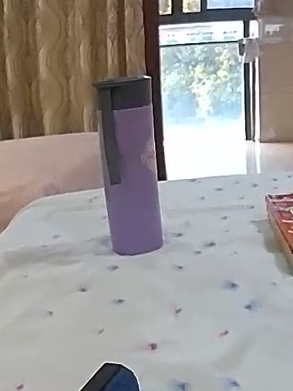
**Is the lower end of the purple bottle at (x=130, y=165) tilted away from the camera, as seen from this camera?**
Yep

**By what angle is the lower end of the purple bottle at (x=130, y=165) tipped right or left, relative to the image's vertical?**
3 degrees right

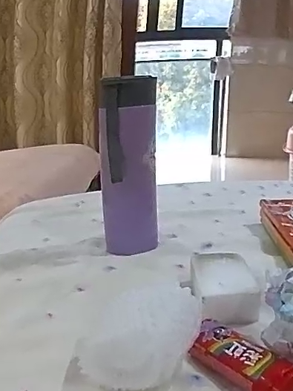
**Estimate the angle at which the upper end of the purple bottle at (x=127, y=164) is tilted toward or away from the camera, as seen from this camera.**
13 degrees toward

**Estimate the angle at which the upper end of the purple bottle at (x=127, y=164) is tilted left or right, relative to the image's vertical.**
3 degrees left

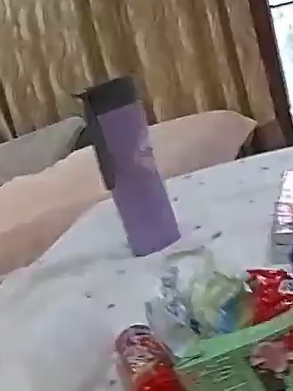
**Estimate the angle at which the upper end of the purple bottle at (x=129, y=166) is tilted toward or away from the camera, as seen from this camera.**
9 degrees toward

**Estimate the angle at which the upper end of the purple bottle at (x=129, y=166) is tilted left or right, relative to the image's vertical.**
17 degrees left

